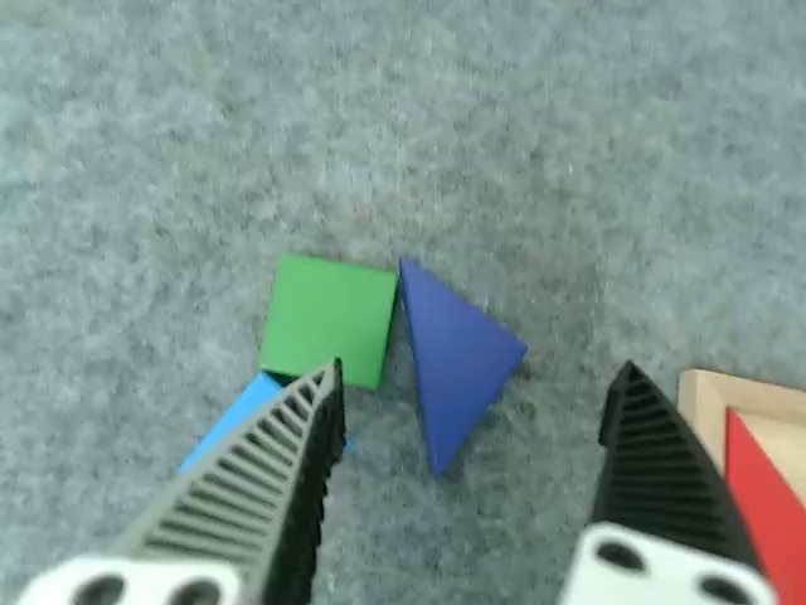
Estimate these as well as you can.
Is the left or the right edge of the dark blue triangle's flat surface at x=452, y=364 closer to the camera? Left
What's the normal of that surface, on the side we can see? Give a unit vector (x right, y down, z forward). [0.09, -0.22, -0.97]
